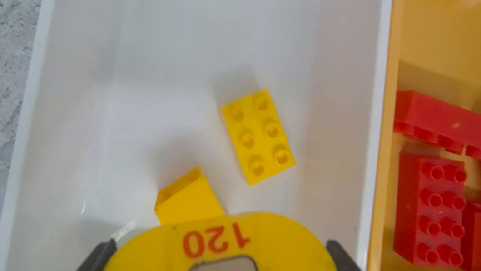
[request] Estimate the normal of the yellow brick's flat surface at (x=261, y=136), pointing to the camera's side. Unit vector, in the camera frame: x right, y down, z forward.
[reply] x=0.16, y=0.10, z=-0.98
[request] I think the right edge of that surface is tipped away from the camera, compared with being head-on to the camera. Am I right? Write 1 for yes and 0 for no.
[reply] 1
